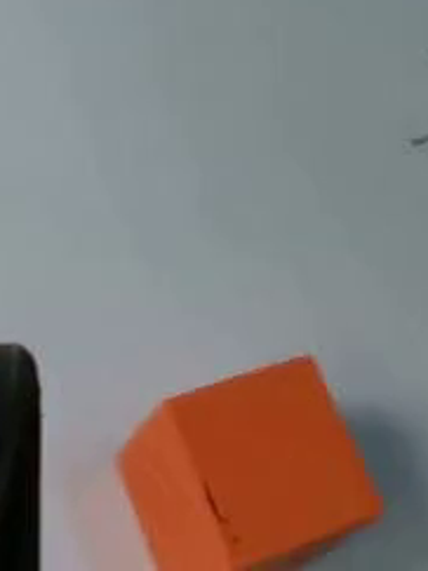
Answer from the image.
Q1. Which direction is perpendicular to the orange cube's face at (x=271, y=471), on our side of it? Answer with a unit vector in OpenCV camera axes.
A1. (0.33, -0.43, -0.84)

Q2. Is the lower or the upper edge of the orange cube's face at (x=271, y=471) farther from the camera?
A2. The upper edge.

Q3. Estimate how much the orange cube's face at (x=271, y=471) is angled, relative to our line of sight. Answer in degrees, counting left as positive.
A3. -22

